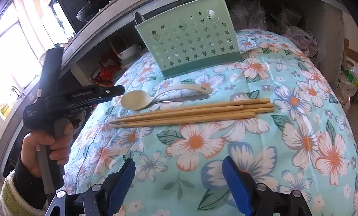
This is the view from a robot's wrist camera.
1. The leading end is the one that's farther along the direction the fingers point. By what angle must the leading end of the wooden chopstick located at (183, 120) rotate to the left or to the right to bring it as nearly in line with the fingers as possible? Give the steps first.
Ends: left (111, 126); right (255, 114)
Axis, right to left (right, down, forward): (-0.91, 0.12, 0.39)
Fingers: (-0.01, -0.14, 0.99)
Result: Turn it 67 deg to the right
